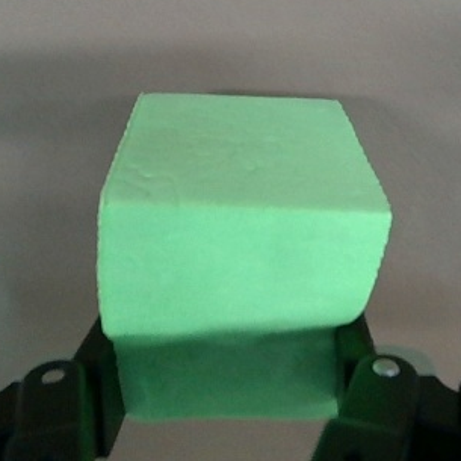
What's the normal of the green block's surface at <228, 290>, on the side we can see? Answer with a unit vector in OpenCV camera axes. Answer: x=0.01, y=0.55, z=-0.83
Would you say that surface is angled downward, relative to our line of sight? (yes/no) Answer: Yes
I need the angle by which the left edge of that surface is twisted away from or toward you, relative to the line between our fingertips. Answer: Toward by 4 deg
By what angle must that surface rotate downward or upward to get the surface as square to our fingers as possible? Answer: Turn it up by 15 deg
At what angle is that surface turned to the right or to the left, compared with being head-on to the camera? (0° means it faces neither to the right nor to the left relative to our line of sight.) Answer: Right by 1 deg
